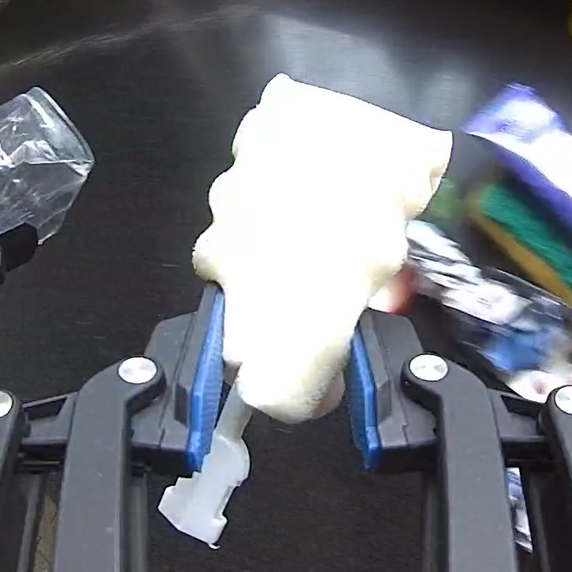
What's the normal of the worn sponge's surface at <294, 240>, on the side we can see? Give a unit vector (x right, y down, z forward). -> [-0.25, -0.31, -0.92]
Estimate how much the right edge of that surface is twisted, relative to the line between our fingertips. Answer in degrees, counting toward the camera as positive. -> 15
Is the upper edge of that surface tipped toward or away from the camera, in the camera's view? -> away
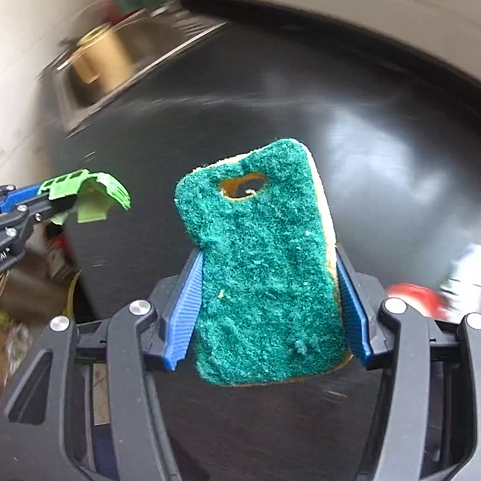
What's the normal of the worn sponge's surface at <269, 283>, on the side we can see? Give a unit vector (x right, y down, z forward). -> [-0.27, -0.21, -0.94]
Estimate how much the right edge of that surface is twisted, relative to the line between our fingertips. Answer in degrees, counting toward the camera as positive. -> 10
